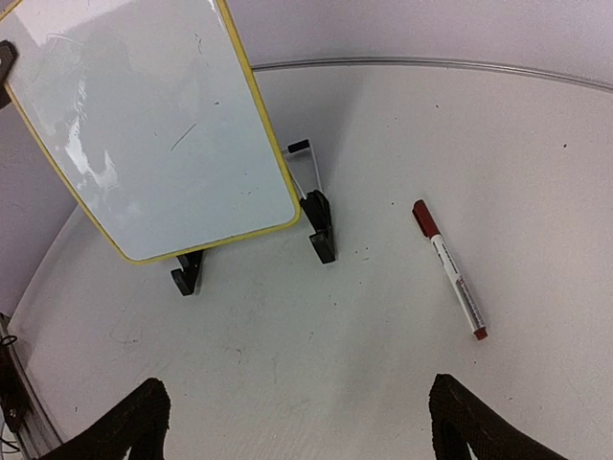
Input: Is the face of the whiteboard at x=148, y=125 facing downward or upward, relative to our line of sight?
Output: Downward
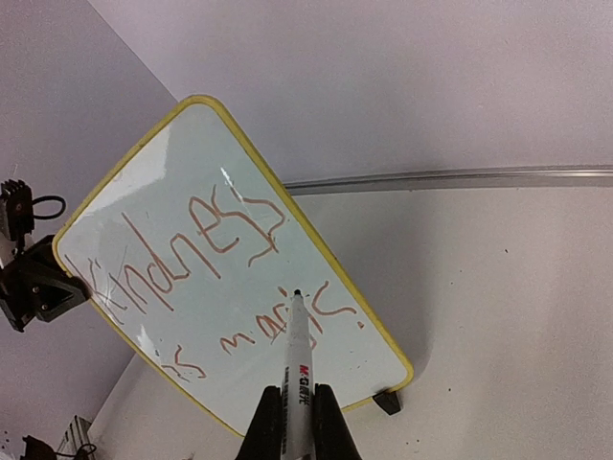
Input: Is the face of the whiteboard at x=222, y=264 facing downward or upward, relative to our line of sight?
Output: Downward
